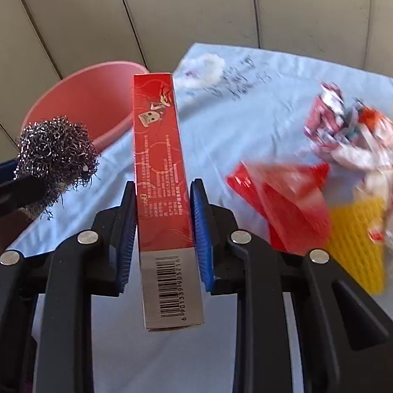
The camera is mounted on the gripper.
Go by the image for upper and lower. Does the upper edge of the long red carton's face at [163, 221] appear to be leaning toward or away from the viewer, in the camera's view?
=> Away
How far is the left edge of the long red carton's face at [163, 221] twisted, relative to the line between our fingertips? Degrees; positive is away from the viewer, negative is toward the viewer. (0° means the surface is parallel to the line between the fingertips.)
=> -1
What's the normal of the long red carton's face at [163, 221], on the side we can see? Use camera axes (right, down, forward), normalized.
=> (0.12, -0.36, -0.92)
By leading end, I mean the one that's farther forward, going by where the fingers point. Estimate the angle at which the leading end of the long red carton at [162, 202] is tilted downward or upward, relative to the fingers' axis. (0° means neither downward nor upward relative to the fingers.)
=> 38° up
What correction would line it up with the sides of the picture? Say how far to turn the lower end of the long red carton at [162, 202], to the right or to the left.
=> Turn it 6° left
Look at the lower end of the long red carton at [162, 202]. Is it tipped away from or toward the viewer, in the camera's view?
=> Toward
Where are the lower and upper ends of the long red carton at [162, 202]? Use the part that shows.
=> [177, 328] and [149, 73]
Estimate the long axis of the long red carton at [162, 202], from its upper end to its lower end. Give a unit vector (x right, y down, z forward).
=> (0.16, 0.93, -0.33)
